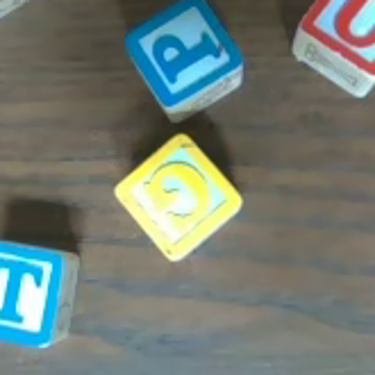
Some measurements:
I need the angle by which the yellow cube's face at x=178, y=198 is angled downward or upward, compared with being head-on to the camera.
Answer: 3 degrees up
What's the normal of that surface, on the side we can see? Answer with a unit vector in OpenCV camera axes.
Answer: [-0.02, -0.07, -1.00]
